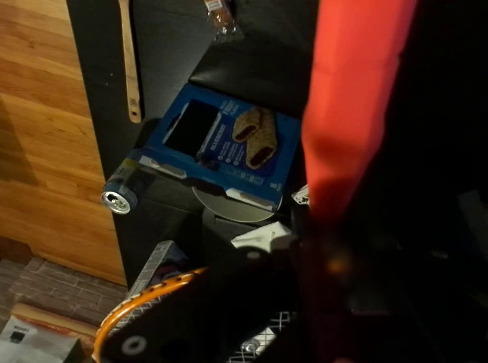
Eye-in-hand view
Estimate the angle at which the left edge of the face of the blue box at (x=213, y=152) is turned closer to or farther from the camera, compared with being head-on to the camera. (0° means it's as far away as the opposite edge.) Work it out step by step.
Normal (right, down, forward): (0.13, -0.53, -0.84)
Result: 5 degrees closer
